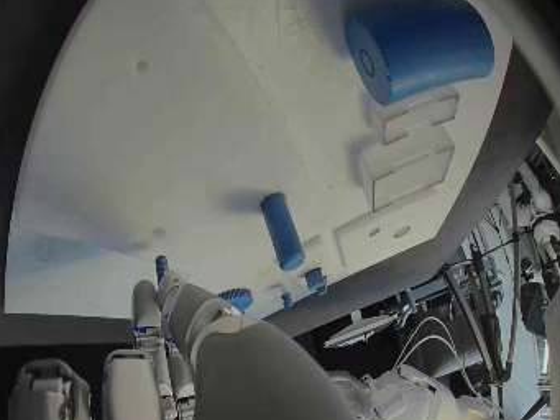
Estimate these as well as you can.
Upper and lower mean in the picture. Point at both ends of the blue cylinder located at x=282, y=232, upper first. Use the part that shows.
x=269, y=195 and x=295, y=268

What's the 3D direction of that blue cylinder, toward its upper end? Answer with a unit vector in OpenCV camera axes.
(-0.36, -0.77, 0.53)

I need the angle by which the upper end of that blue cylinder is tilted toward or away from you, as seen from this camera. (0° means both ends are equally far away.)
away from me by 28°

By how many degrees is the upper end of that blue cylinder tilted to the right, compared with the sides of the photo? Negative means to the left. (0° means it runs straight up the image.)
-20

